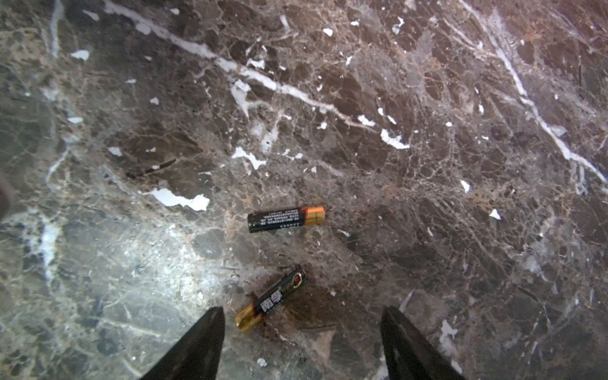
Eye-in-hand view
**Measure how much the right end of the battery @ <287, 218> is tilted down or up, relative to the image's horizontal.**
9° up.

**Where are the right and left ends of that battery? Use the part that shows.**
<324, 212> and <248, 224>

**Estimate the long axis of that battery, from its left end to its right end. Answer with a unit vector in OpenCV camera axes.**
(0.98, -0.12, 0.16)

